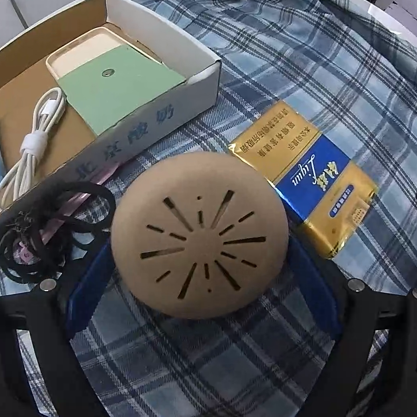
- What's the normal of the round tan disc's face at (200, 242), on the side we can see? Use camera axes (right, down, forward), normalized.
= (0.12, 0.10, -0.99)
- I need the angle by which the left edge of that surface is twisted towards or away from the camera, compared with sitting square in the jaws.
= 5° towards
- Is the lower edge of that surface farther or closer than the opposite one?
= farther
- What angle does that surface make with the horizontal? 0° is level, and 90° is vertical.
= 23°
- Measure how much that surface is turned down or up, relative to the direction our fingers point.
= 19° up
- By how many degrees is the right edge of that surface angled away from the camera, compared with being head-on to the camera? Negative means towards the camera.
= 5
